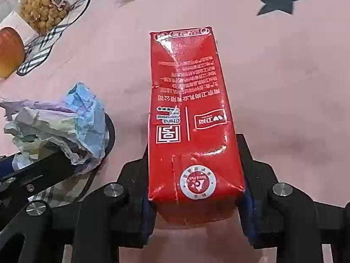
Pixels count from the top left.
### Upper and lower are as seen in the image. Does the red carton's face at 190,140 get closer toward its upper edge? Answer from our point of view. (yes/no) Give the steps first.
Normal (right, down, forward): [-0.12, -0.53, -0.84]
Result: no

